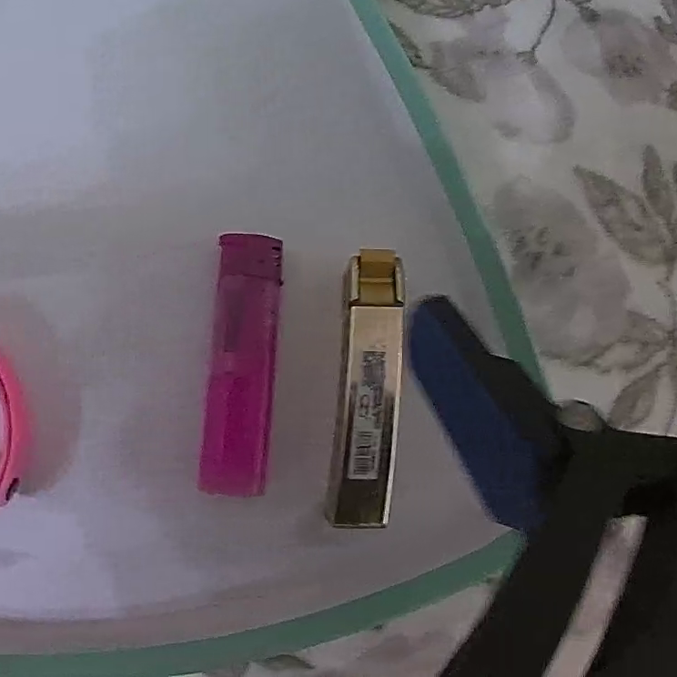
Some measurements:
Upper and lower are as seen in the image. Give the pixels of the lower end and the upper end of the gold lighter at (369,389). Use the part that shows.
(357,527) and (373,248)
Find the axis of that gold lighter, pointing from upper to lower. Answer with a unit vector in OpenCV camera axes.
[-0.03, 0.99, -0.16]
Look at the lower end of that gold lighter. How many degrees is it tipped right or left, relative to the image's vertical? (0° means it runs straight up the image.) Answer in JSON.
{"direction": "left", "degrees": 3}
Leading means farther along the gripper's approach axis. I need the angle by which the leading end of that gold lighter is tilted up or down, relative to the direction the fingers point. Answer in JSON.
{"direction": "up", "degrees": 46}
